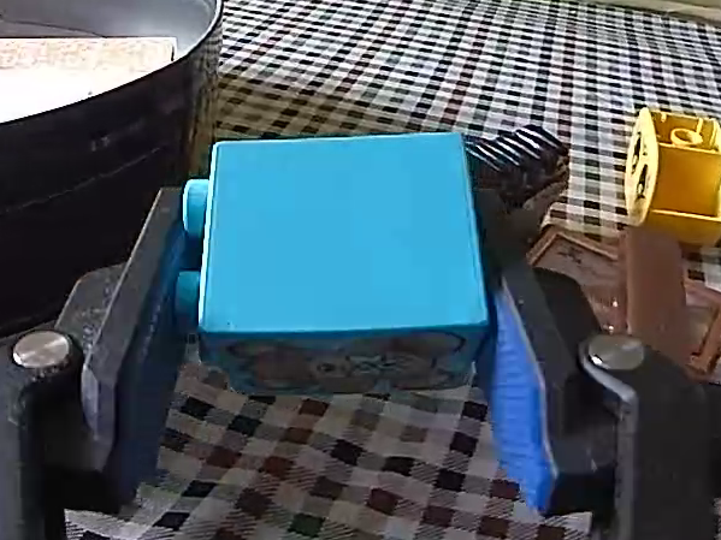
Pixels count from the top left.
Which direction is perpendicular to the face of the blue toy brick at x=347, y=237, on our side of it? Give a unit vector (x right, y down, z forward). [0.00, -0.44, -0.90]
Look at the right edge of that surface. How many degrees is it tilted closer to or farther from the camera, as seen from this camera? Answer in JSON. {"direction": "closer", "degrees": 1}
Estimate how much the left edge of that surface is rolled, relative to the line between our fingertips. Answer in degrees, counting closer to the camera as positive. -3
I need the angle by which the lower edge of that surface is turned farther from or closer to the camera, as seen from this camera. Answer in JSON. {"direction": "closer", "degrees": 28}
